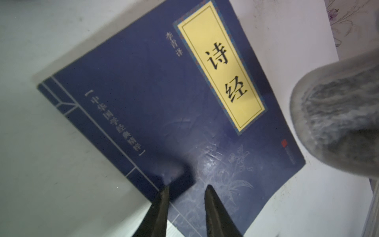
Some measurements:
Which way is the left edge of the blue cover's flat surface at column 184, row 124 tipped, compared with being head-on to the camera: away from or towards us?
Towards
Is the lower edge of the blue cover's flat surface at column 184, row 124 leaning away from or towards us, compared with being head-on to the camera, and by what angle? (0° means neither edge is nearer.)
Away by 7 deg
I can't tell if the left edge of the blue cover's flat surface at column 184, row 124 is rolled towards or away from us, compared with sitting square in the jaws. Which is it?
Towards
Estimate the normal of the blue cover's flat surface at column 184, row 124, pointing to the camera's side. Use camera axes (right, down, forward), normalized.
[0.37, 0.08, -0.93]
